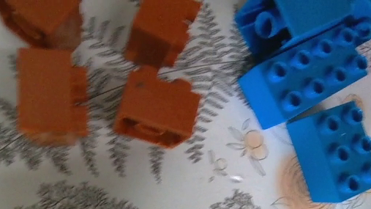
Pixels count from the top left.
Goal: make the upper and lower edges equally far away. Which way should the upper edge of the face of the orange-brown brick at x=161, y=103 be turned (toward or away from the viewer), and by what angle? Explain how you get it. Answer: Normal (right, down, forward): (0.31, -0.31, -0.90)
Result: Turn it toward the viewer by 19°.
